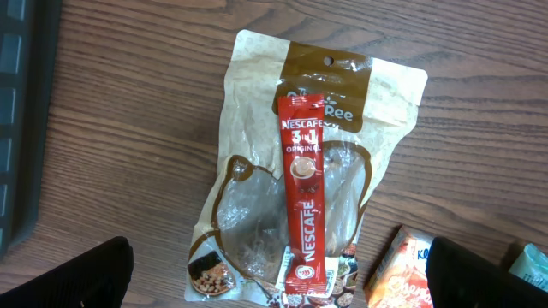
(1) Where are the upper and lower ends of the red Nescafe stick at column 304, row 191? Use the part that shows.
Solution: column 301, row 95 and column 307, row 294
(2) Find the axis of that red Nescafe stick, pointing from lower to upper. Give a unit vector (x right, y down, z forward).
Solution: (-0.05, -0.99, -0.11)
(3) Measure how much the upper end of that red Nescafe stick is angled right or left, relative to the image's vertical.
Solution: left by 2 degrees
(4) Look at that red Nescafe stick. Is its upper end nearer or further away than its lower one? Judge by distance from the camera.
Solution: nearer
